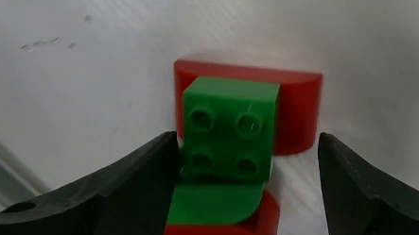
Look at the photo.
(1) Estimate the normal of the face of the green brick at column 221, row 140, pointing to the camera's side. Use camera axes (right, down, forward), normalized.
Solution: x=-0.16, y=0.40, z=-0.90
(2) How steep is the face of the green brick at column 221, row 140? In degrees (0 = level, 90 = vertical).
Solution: 6°
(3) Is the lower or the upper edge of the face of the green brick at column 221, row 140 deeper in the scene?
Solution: lower
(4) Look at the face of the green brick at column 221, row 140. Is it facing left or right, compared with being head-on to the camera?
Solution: left
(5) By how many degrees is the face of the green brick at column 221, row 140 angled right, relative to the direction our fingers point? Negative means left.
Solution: -2
